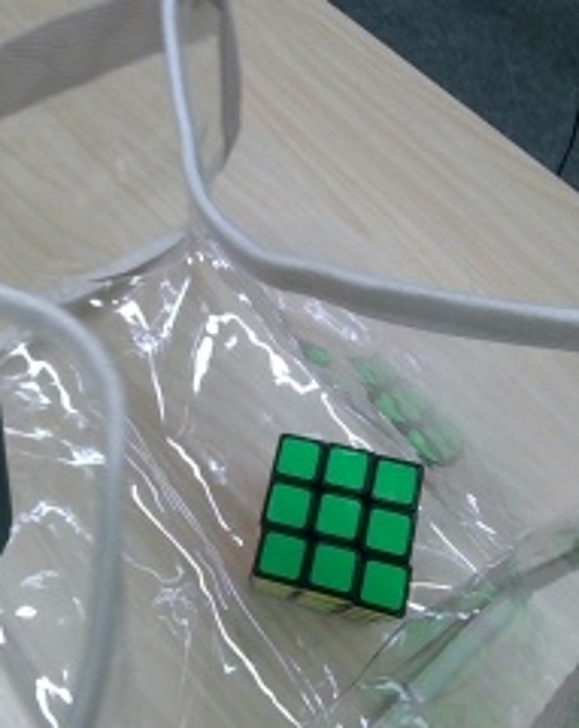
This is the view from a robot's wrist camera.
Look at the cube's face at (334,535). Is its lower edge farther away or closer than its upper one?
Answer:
Closer
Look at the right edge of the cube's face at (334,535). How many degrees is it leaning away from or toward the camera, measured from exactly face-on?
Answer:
7 deg away
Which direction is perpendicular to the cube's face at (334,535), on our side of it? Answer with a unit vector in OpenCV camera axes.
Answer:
[0.05, -0.41, -0.91]
